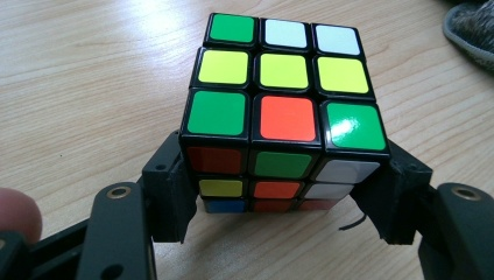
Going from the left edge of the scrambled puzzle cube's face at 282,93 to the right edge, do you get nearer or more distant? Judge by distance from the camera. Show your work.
Normal (right, down, forward): x=0.08, y=-0.50, z=-0.86
Result: More distant
